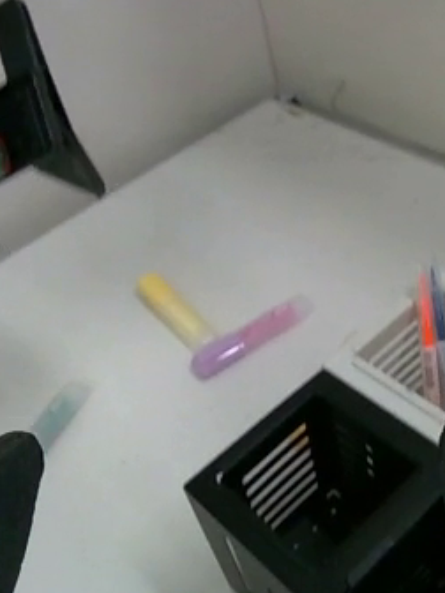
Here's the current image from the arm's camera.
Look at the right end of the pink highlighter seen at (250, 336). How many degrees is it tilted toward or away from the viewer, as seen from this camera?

away by 21 degrees

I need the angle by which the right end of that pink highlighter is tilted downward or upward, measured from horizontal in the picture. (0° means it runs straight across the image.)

up by 30 degrees

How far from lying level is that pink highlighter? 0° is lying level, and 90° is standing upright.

4 degrees

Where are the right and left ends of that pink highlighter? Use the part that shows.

(309, 302) and (191, 370)

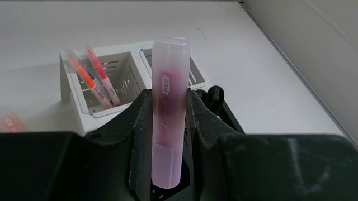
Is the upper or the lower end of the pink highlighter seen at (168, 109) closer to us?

upper

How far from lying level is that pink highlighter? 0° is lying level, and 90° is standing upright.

53 degrees

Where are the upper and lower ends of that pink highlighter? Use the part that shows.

(172, 38) and (165, 188)

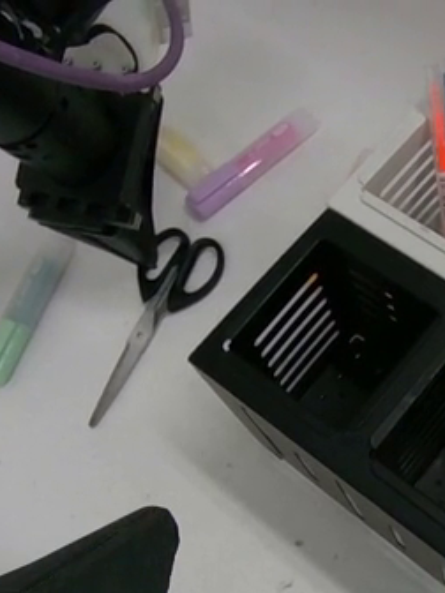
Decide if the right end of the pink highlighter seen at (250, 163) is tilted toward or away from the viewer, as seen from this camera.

away

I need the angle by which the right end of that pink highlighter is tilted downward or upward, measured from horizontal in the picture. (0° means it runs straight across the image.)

up by 38 degrees

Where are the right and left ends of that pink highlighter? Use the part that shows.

(313, 115) and (188, 211)

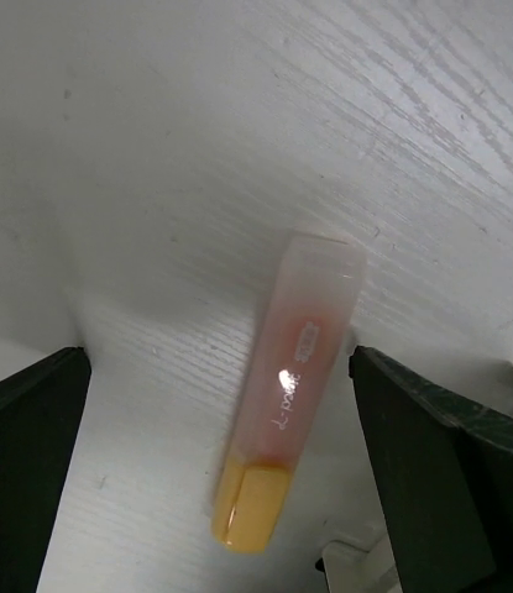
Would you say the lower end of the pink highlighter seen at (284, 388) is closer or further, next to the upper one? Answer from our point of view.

further

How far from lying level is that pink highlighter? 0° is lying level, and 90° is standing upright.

7 degrees

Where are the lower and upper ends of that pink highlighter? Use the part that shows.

(233, 550) and (330, 239)

